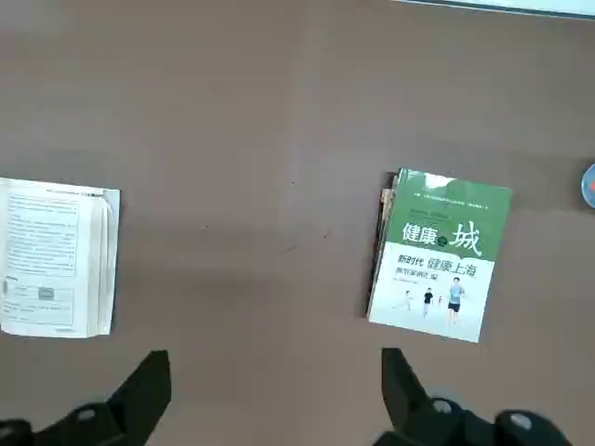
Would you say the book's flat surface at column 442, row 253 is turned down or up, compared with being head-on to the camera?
Down

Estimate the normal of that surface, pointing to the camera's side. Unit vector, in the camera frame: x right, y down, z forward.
x=-0.03, y=0.07, z=-1.00

